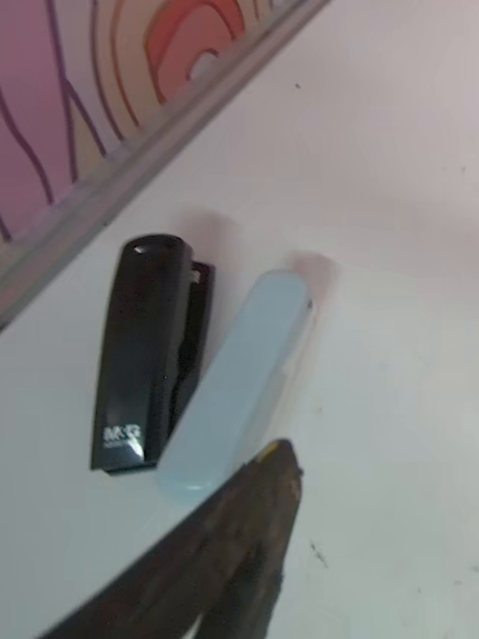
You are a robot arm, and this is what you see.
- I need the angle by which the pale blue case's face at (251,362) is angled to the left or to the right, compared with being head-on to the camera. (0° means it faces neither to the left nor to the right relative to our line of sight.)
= left by 2°
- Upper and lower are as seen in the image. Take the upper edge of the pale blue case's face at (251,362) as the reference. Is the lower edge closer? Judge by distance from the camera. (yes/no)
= yes
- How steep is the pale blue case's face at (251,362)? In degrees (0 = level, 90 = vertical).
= 13°
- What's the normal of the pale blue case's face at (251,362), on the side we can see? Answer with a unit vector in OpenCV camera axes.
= [-0.05, -0.47, -0.88]
